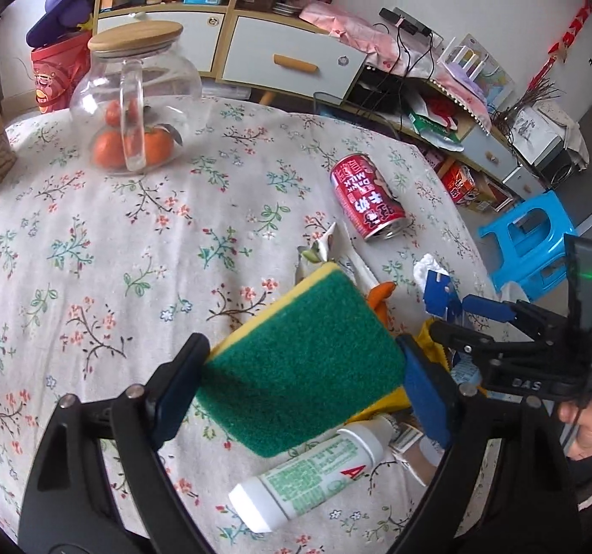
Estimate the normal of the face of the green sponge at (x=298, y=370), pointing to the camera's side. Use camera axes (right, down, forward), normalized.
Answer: (0.00, 0.06, -1.00)
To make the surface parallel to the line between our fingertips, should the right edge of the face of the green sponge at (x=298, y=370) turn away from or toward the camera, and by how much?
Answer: 0 deg
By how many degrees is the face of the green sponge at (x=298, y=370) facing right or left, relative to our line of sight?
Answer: right by 1 deg
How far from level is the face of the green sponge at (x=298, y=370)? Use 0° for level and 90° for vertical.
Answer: 36 deg
